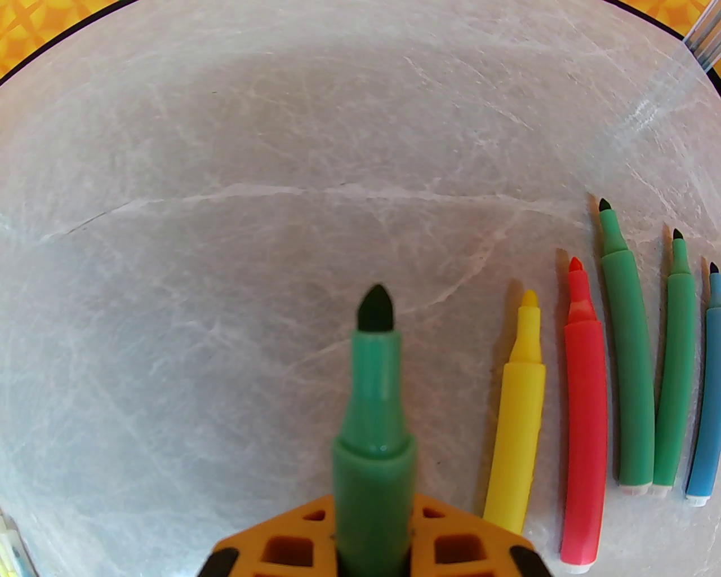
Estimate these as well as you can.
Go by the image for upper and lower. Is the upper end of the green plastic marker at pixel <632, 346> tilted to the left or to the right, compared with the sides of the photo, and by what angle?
to the left by 6°

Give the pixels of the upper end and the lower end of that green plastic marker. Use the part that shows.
<602, 198> and <632, 495>

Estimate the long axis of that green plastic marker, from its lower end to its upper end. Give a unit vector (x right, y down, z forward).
[-0.04, -0.96, 0.26]

